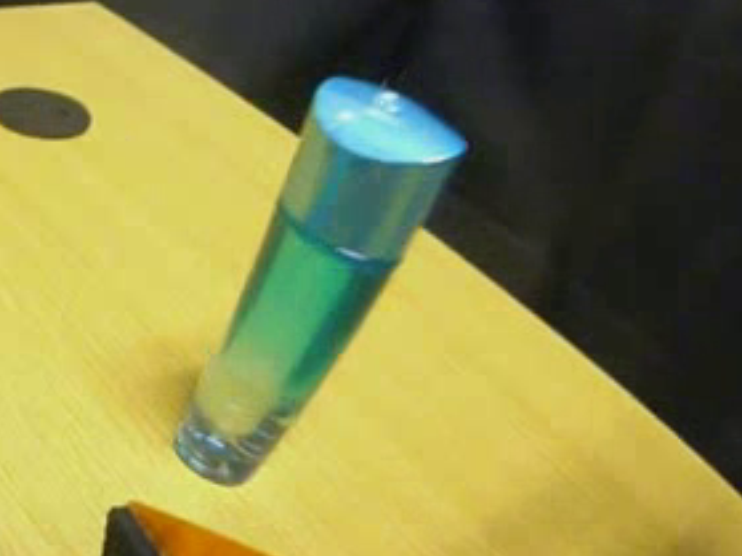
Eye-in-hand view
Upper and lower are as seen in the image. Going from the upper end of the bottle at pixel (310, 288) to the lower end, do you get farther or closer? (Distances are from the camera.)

Farther.

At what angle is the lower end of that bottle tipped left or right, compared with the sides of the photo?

27 degrees left.

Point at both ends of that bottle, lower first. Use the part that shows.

(204, 476) and (397, 92)

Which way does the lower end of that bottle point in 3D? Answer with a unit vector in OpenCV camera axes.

x=-0.36, y=0.73, z=0.58

